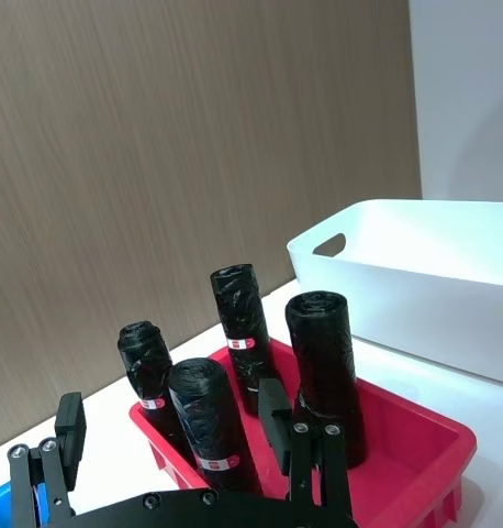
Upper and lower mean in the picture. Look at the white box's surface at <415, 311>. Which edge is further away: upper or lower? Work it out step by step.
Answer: Normal (right, down, forward): x=-0.68, y=0.48, z=-0.55
Result: lower
